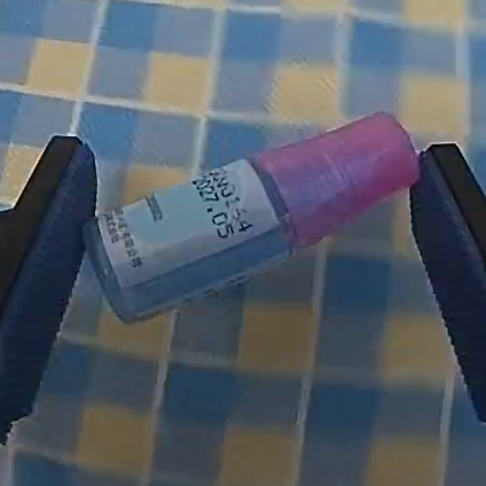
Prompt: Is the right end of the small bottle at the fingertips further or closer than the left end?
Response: Further

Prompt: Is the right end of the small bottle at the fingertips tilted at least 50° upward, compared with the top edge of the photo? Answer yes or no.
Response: No

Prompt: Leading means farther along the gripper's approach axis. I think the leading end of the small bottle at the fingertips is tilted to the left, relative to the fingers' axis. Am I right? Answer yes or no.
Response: No

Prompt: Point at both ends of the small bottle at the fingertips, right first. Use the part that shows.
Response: 409,135 and 100,291

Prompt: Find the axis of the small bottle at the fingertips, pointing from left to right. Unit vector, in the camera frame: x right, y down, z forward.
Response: [0.86, -0.45, 0.24]

